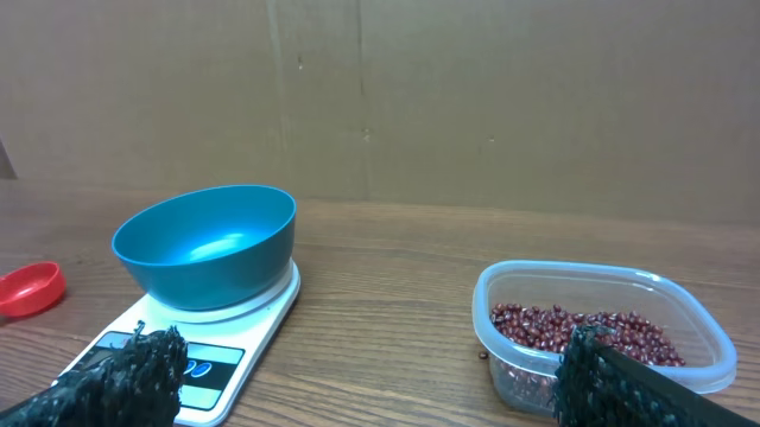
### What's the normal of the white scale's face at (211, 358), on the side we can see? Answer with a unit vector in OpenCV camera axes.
(-0.05, -0.85, -0.52)

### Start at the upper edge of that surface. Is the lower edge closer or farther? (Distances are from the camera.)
Closer.

